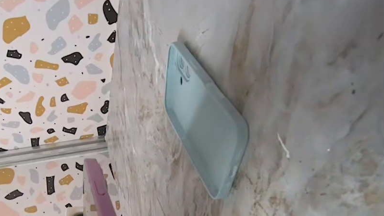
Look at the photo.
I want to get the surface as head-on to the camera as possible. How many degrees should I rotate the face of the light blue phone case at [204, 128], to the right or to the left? Turn it right by 65 degrees.
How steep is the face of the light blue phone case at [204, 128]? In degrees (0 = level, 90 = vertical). 1 degree.
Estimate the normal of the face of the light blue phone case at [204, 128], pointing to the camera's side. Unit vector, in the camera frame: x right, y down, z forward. [-0.92, 0.06, -0.39]
